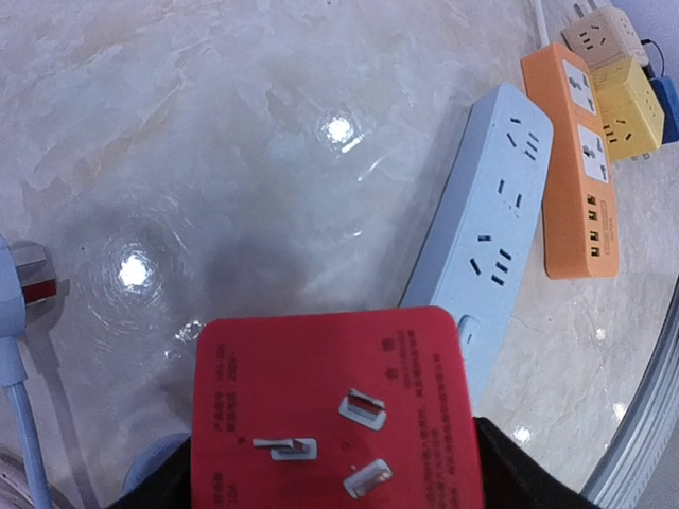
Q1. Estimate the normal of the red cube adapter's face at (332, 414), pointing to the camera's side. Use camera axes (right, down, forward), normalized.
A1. (-0.01, -0.53, -0.85)

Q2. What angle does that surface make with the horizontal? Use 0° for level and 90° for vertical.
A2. 35°

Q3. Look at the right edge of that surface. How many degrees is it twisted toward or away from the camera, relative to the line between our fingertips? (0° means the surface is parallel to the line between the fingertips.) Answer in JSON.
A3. {"direction": "none", "degrees": 0}

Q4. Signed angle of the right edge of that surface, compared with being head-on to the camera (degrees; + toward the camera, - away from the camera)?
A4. 2

